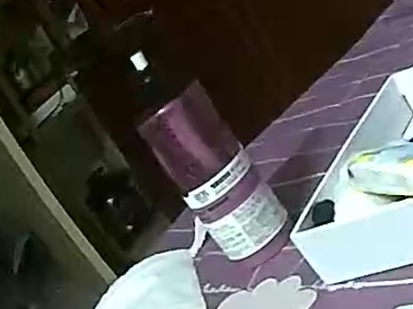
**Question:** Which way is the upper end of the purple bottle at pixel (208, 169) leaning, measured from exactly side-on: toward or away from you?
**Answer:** Toward me

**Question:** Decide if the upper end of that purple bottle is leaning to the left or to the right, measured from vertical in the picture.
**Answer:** To the left

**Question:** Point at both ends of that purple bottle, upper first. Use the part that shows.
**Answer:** (154, 89) and (265, 247)

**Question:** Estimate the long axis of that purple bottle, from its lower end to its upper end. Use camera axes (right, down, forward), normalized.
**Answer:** x=-0.59, y=-0.79, z=-0.17

